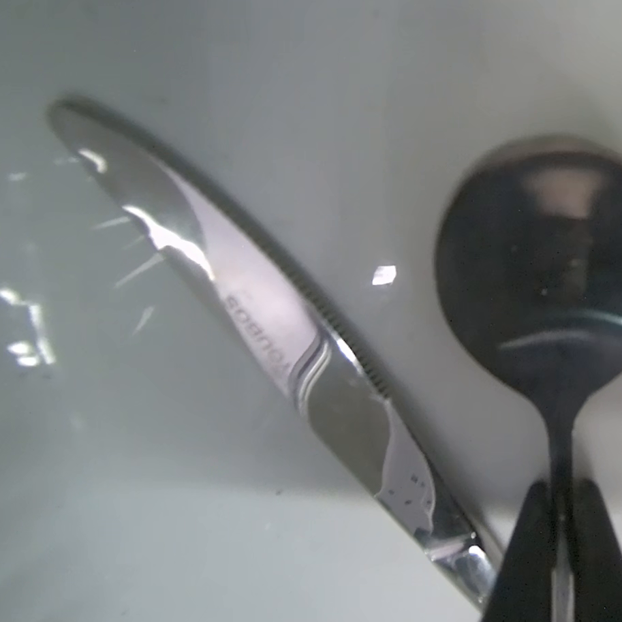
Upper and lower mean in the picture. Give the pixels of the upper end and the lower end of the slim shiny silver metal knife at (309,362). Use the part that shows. (86,89) and (494,588)
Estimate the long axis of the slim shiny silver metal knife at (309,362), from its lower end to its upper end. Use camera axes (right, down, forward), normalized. (-0.58, -0.78, -0.24)
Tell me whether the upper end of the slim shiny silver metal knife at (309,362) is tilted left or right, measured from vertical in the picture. Left
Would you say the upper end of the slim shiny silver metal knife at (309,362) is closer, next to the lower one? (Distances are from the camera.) Yes
